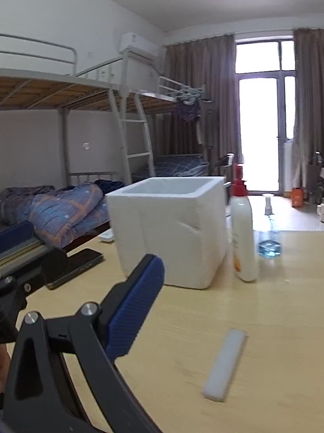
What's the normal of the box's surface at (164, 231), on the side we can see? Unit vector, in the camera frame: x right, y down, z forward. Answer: (-0.45, 0.32, -0.83)
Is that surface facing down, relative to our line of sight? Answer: yep
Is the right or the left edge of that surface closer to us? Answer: right
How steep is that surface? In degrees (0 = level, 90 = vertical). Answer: 90°
